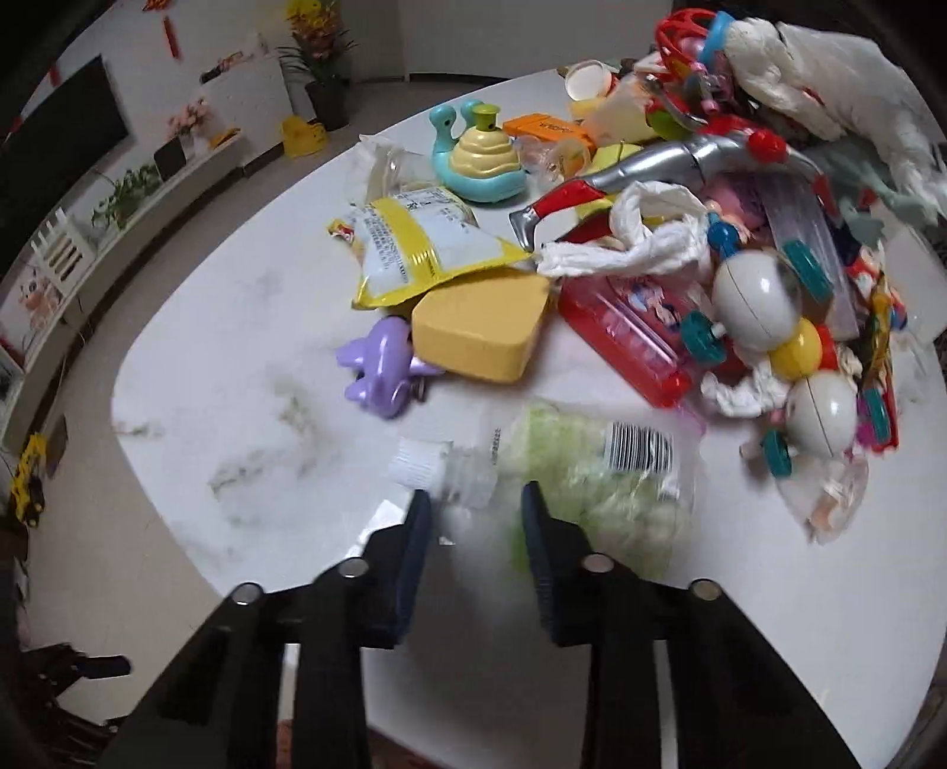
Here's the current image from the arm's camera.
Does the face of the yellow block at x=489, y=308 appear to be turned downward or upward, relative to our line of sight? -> Upward.
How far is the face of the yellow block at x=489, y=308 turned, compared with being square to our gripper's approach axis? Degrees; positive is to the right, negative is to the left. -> 0
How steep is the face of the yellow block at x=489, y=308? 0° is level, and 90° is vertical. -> 3°.
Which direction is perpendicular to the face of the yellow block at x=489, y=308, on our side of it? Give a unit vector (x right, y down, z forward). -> [-0.01, -0.53, -0.85]
